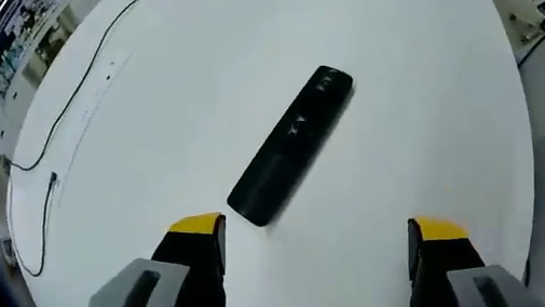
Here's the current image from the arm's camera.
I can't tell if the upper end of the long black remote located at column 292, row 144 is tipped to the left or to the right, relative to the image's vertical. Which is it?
Right

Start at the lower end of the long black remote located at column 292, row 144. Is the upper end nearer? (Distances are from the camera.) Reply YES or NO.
NO

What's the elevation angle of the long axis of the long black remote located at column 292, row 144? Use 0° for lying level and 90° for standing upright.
0°

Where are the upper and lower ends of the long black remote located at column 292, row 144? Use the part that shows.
column 341, row 70 and column 244, row 217

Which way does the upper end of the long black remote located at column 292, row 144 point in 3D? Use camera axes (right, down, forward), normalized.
x=0.56, y=-0.82, z=0.16

